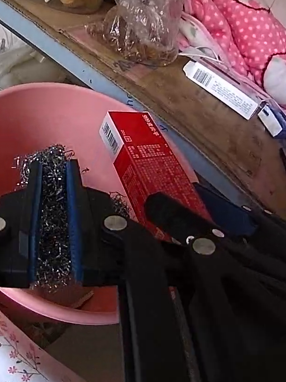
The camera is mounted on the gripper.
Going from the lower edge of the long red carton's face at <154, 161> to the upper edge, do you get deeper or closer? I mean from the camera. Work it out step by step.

Normal (right, down, forward): x=0.40, y=-0.52, z=-0.76
Result: deeper

